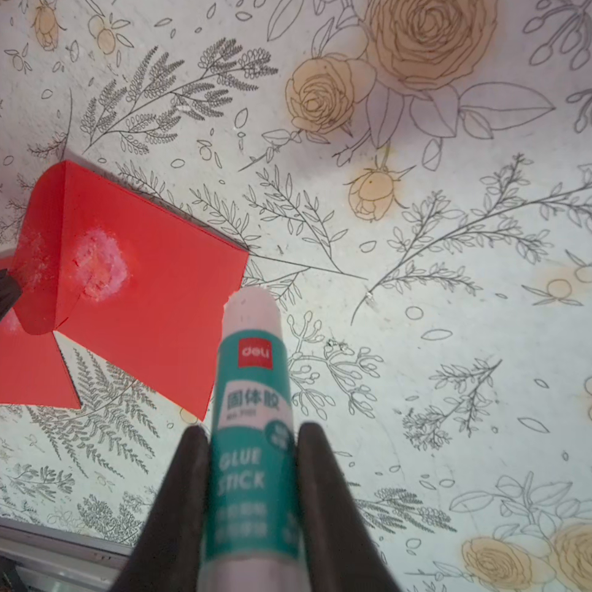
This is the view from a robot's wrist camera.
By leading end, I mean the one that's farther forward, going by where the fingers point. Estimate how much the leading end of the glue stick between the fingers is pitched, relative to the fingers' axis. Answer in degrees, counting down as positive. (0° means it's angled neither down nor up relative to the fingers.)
-3
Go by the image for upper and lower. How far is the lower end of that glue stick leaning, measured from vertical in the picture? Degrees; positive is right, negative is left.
1
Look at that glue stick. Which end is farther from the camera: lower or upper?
The upper end.
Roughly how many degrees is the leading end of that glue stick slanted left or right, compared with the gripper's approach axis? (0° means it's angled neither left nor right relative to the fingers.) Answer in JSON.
{"direction": "left", "degrees": 1}
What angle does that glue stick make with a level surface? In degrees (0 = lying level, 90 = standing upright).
62°.
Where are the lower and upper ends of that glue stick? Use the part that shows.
254,591 and 250,287
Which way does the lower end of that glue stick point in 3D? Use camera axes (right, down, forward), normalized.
[0.10, 0.63, -0.77]
